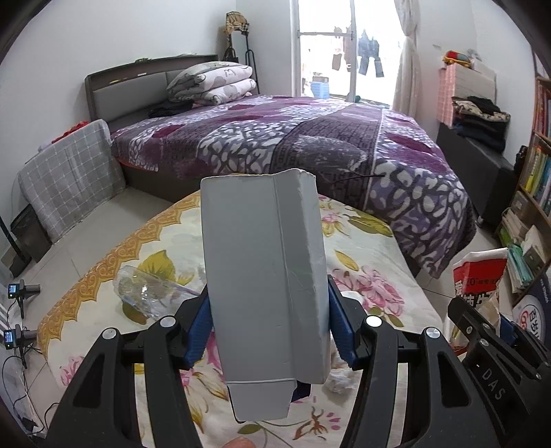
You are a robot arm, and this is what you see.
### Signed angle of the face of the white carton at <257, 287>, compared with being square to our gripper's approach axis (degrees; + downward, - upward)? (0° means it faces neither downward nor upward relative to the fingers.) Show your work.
Normal (right, down, forward): (0.01, -0.18, -0.98)
Fingers: (-0.03, -0.24, 0.97)
Result: -25

